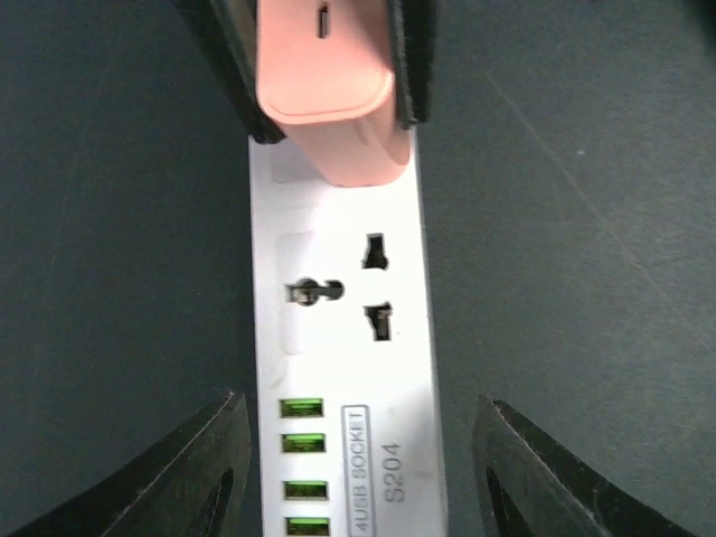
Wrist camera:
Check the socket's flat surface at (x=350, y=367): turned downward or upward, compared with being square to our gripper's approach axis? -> up
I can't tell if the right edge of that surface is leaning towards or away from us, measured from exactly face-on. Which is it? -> towards
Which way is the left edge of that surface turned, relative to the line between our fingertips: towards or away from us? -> away
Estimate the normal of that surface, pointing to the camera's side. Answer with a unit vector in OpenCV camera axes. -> (-0.19, -0.16, -0.97)
